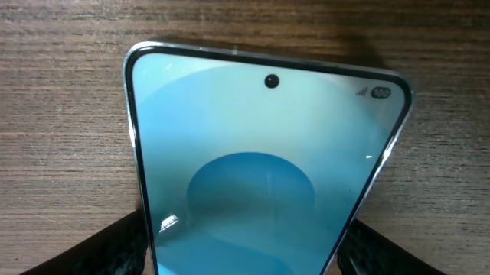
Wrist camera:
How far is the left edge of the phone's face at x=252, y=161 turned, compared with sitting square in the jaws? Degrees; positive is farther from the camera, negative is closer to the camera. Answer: 1
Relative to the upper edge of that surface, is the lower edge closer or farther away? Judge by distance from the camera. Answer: farther away
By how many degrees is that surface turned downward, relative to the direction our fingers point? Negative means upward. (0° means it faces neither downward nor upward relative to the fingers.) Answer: 3
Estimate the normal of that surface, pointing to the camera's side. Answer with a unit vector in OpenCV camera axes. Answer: [-0.02, 0.48, -0.87]
